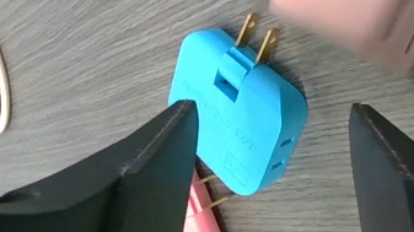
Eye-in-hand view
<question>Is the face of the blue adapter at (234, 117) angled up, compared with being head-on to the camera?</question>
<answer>nope</answer>
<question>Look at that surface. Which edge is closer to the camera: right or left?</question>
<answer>right</answer>
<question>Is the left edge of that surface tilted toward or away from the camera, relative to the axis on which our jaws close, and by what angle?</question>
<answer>40° away</answer>
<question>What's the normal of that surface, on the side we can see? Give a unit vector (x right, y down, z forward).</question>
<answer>(-0.75, 0.24, -0.62)</answer>
